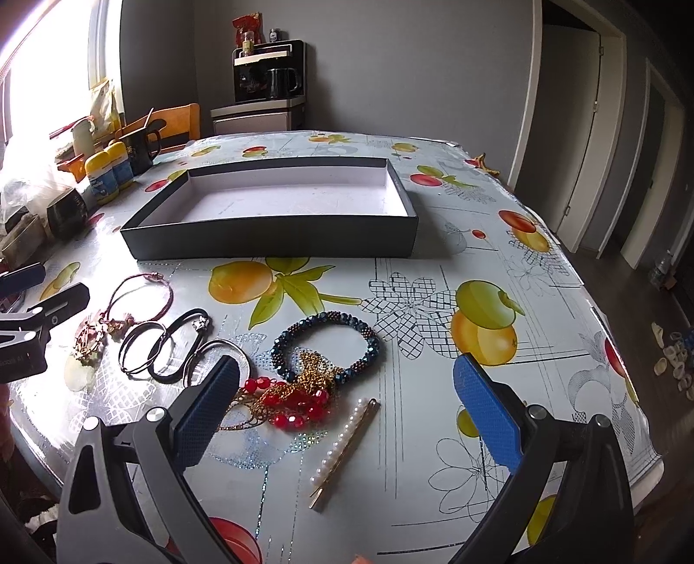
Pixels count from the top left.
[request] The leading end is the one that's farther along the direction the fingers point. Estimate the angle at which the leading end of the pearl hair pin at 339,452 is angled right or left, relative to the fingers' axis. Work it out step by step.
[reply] Ends: upper 370,396; lower 306,506
Axis, lower to upper (right, down, forward): (0.46, -0.58, 0.67)
Fingers: (-0.01, -0.25, 0.97)
Result: right by 30°
